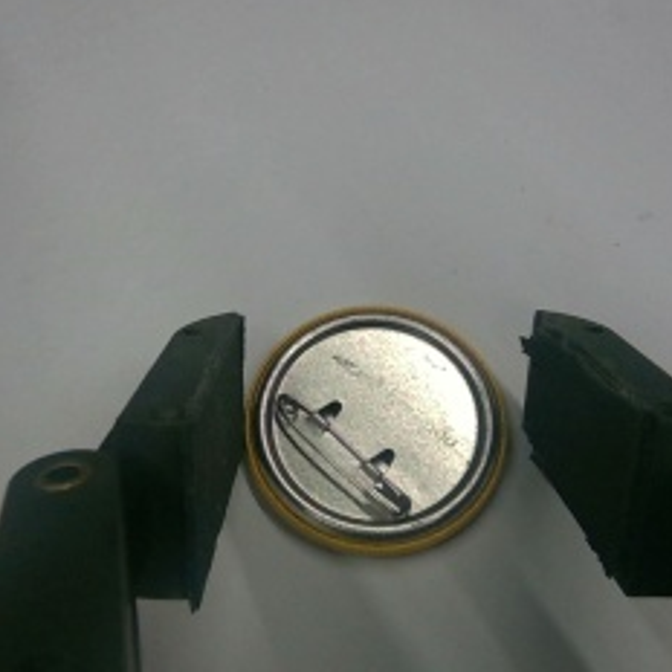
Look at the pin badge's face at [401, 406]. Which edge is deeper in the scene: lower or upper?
the upper edge

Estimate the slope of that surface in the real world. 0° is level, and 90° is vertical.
3°

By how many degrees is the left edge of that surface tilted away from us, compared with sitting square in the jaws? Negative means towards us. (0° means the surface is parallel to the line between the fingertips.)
1

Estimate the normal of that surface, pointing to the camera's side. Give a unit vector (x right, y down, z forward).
x=0.00, y=-0.46, z=-0.89

